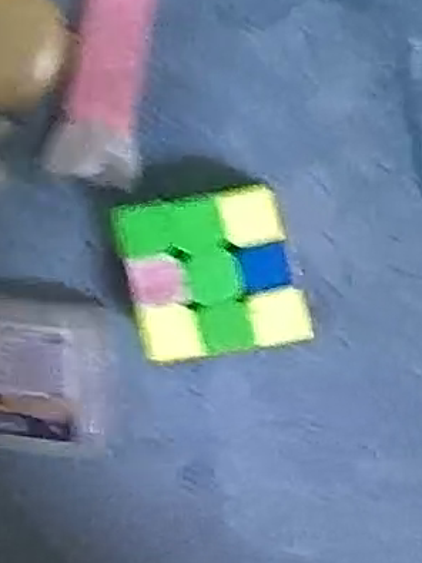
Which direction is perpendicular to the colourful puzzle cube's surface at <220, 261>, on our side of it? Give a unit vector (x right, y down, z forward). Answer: x=-0.16, y=0.11, z=-0.98
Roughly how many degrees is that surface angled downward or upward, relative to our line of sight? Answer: Down by 5°
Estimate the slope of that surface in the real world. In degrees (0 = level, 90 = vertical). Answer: 5°
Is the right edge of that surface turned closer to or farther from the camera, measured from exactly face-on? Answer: Closer
